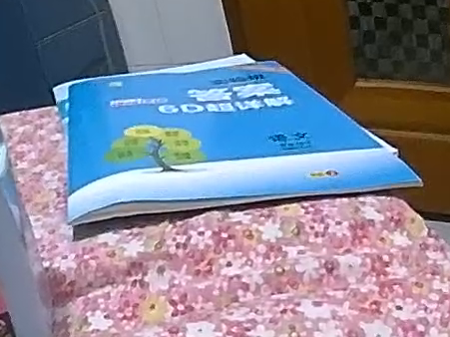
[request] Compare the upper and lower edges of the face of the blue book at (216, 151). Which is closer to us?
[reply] Lower
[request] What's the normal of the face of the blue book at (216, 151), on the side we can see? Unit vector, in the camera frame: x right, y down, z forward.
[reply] x=-0.04, y=-0.93, z=-0.37
